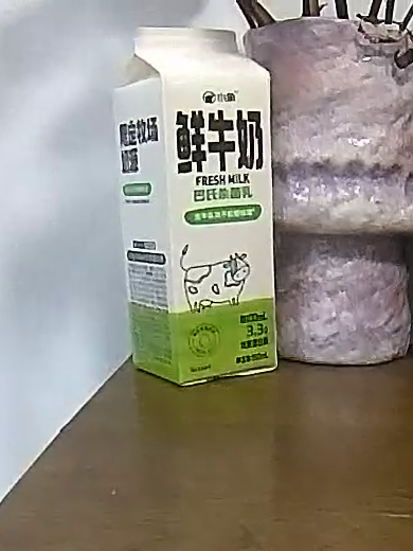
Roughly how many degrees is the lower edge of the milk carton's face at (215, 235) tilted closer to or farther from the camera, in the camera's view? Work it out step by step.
Normal (right, down, forward): x=0.47, y=0.09, z=-0.88
Result: Farther by 3 degrees.
